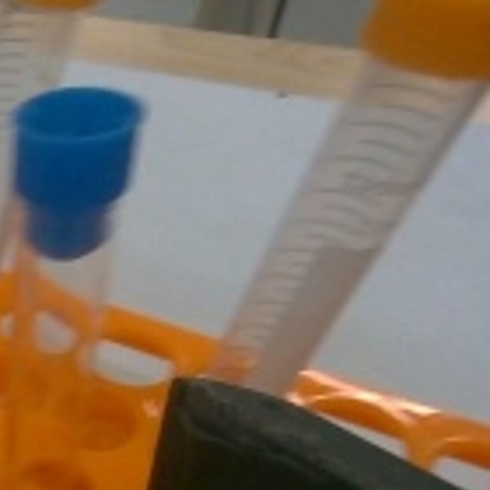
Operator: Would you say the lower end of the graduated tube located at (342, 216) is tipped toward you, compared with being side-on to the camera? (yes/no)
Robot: no
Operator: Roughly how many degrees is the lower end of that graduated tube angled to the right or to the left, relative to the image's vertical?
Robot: 30 degrees left
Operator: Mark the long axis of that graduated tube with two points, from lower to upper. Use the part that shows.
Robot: (244, 387) and (471, 0)
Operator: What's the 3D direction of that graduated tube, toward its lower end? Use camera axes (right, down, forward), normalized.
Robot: (-0.29, 0.80, 0.52)
